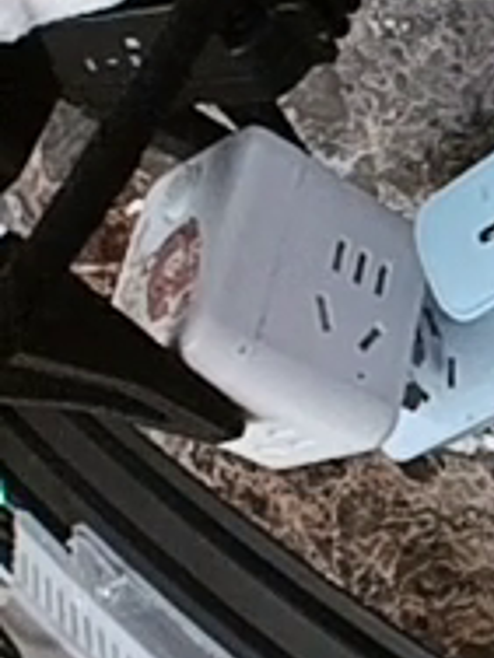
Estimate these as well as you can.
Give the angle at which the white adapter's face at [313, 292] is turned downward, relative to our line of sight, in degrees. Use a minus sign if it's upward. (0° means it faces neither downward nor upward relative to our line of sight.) -13
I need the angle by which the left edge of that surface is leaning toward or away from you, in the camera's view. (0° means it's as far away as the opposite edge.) toward by 35°
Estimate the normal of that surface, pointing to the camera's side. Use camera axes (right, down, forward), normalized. x=0.51, y=-0.16, z=-0.84
